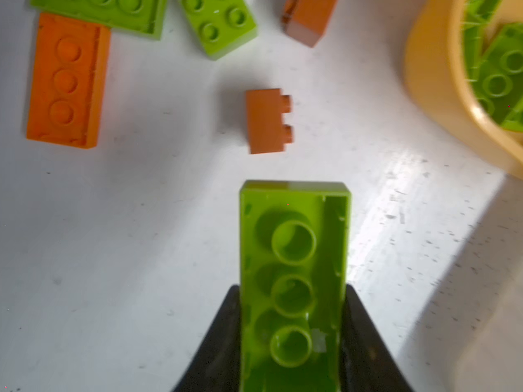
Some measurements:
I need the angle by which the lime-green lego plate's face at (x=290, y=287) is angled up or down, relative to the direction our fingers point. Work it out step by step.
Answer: Normal (right, down, forward): [-0.11, 0.25, -0.96]
Fingers: [0.08, -0.61, 0.79]
Result: Up by 23 degrees
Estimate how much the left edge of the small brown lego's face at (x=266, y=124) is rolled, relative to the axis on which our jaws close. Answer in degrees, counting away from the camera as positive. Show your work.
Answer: Normal (right, down, forward): [-0.01, 0.27, -0.96]
Line between the fingertips: [1.00, 0.00, -0.09]
Result: -4
